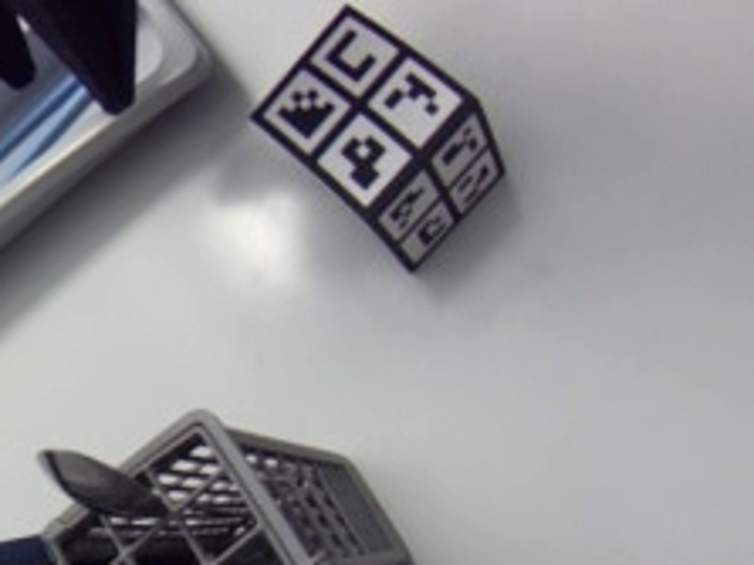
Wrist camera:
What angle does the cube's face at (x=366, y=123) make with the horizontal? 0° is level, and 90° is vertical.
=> 1 degree
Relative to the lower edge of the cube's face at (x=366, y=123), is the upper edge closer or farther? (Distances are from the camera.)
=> farther
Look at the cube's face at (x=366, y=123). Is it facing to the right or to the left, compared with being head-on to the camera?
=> left
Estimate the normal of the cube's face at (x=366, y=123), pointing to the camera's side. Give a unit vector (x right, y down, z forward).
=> [-0.27, -0.25, -0.93]
